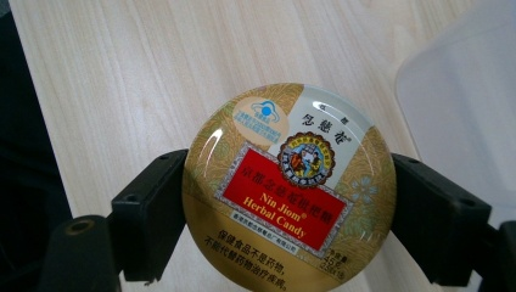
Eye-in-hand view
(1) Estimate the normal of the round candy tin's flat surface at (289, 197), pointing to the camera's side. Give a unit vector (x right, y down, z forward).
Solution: [-0.02, 0.00, -1.00]
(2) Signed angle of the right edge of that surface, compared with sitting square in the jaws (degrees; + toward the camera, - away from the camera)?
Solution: 1
